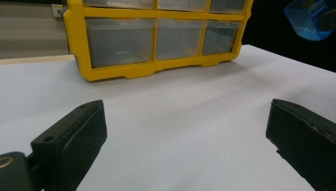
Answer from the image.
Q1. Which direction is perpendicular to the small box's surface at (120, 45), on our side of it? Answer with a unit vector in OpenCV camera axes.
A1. [0.51, 0.52, -0.68]

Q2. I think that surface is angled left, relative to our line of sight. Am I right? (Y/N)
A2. N

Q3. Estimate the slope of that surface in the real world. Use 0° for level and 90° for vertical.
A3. 88°

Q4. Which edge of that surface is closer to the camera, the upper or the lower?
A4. the upper edge

